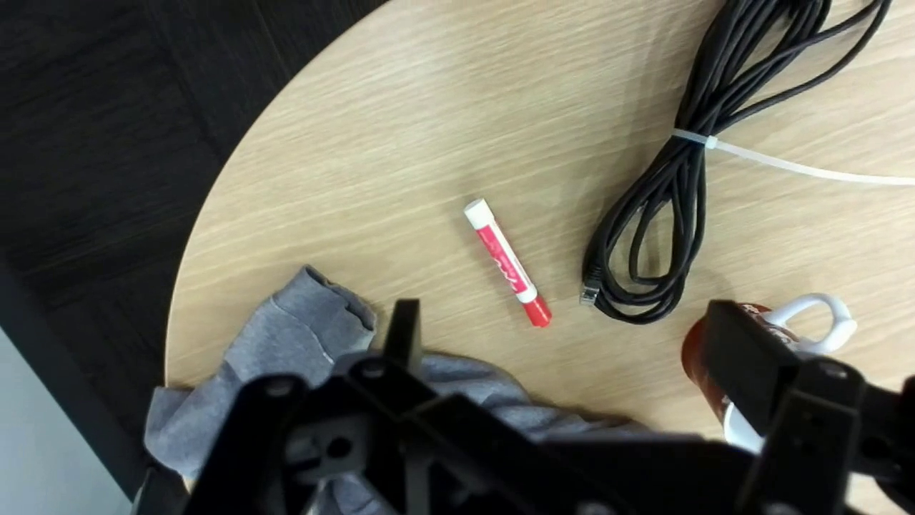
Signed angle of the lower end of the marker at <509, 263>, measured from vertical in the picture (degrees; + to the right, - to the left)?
32

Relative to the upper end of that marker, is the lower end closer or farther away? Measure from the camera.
farther away

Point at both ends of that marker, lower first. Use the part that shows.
<547, 325> and <471, 202>

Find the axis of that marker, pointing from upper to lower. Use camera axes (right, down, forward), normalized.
(0.52, 0.79, 0.32)

